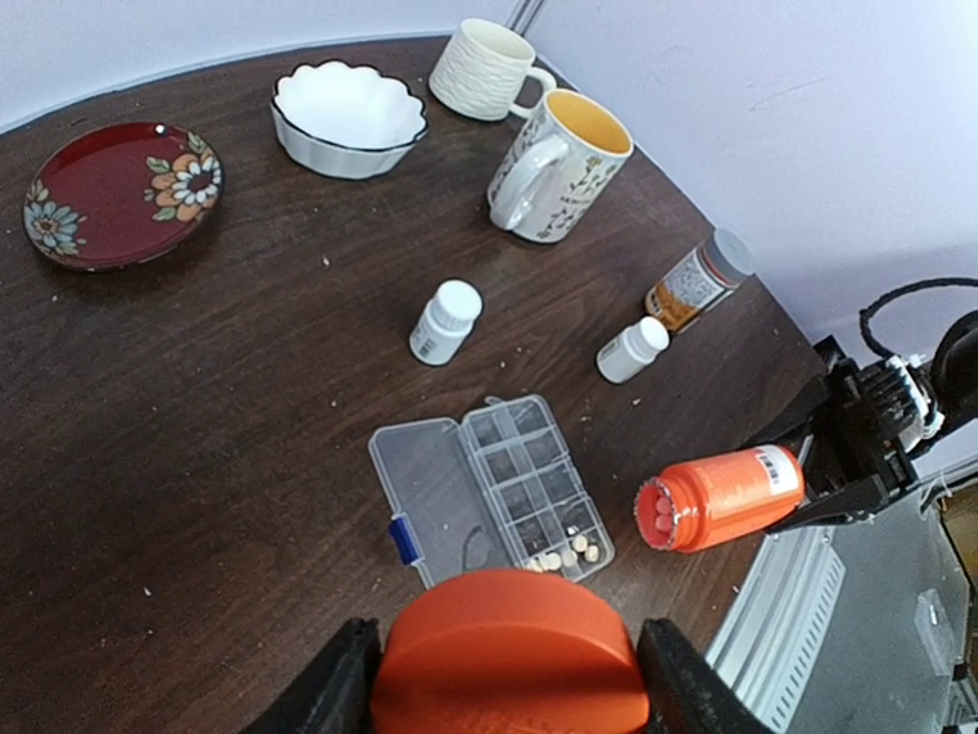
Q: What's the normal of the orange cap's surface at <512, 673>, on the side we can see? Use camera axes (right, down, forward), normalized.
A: (-0.03, 0.11, -0.99)
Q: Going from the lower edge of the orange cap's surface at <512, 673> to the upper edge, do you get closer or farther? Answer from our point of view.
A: Closer
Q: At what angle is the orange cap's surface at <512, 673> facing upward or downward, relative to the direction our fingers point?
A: Up by 16 degrees
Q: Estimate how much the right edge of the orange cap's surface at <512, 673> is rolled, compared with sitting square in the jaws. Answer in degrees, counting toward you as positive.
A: 0
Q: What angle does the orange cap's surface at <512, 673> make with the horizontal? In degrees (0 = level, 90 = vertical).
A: 44 degrees
